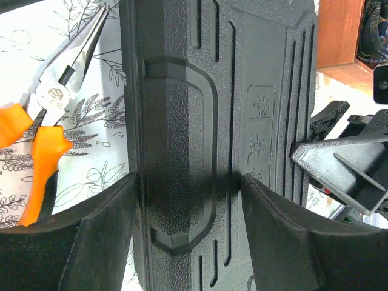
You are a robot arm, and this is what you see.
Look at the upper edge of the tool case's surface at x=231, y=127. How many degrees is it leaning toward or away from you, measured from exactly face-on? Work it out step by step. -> Normal (right, down, forward): x=0.63, y=0.14, z=-0.76
Result: 7° toward.
